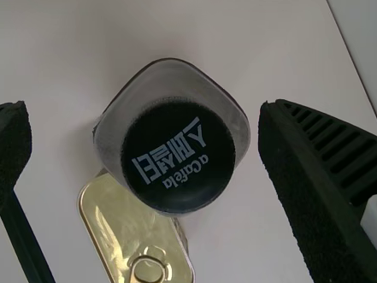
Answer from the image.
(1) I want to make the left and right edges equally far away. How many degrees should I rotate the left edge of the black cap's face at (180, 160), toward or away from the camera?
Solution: turn it 3° away from the camera
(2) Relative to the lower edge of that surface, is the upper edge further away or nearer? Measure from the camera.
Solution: nearer
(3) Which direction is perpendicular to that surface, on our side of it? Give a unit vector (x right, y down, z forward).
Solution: x=0.07, y=0.15, z=-0.99
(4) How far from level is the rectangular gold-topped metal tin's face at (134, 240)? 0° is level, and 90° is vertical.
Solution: 4°
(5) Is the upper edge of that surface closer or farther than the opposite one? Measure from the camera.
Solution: closer
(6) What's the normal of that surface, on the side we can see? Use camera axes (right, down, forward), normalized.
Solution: x=0.04, y=0.20, z=-0.98
